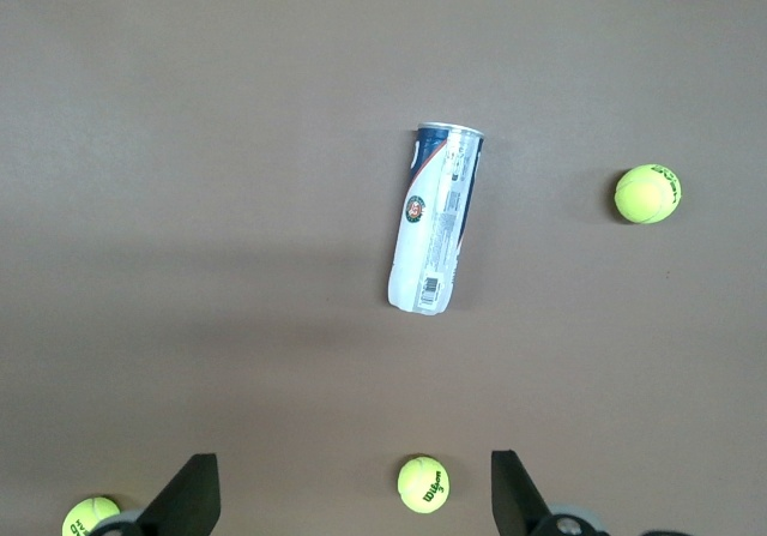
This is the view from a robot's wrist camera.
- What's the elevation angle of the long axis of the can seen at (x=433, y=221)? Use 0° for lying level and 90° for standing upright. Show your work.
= Ends: lower (x=414, y=312); upper (x=454, y=124)
Axis, upper to lower (right, down, forward): (-0.19, 0.97, 0.16)
Up: (-0.03, 0.15, -0.99)
Result: 0 degrees
